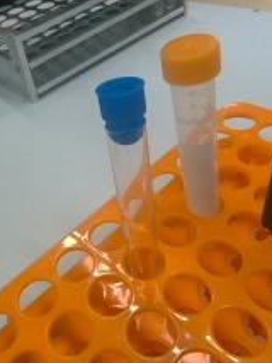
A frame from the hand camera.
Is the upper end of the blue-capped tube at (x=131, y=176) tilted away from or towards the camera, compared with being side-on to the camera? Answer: Towards
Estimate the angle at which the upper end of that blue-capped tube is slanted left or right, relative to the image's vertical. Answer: Left by 9°
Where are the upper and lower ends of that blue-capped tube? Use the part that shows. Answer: (x=116, y=78) and (x=147, y=278)
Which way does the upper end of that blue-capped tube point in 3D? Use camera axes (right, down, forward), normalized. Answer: (-0.10, -0.76, -0.64)
